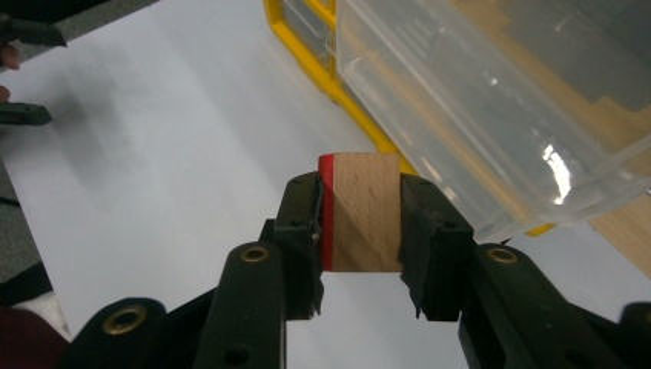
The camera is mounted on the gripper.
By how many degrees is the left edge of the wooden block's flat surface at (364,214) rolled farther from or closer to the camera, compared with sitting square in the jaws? farther from the camera by 4°
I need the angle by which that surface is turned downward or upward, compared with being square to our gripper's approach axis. upward by 27°
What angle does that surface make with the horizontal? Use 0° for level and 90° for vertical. 12°
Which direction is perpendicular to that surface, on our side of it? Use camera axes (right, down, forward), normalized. x=-0.05, y=-0.17, z=-0.98
